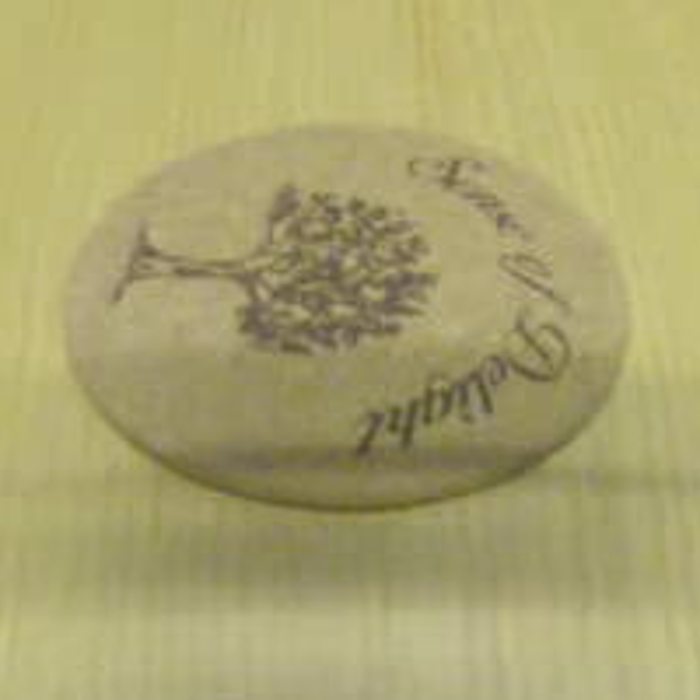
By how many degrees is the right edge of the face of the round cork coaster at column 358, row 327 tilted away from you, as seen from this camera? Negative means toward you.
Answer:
2
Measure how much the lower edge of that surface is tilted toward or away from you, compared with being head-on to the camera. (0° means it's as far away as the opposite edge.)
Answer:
Toward me by 39°
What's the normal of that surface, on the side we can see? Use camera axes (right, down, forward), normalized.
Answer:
[0.03, -0.61, -0.79]
